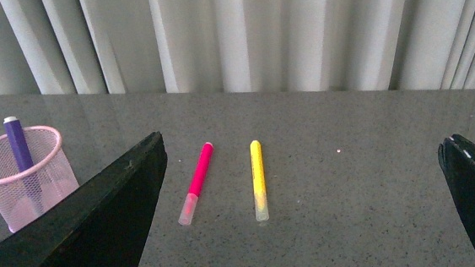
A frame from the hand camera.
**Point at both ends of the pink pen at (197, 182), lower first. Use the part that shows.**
(183, 224) and (210, 142)

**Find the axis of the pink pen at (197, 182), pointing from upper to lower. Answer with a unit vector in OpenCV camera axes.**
(-0.15, 0.64, -0.75)

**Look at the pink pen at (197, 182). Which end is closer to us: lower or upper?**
lower

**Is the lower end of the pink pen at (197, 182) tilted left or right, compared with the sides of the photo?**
left

